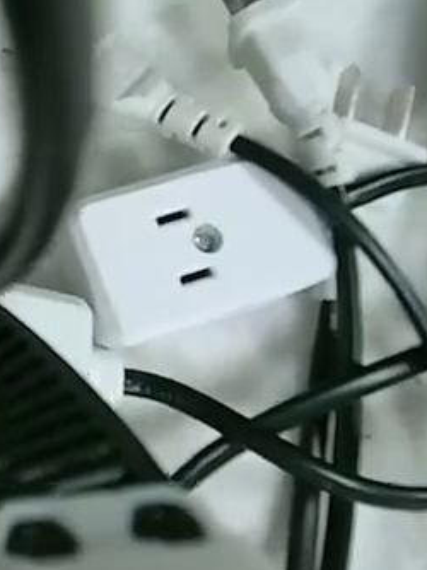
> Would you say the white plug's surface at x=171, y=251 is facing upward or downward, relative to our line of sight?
up
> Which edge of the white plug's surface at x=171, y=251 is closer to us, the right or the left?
left
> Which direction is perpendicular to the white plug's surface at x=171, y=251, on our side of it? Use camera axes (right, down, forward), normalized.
x=0.39, y=-0.19, z=-0.90
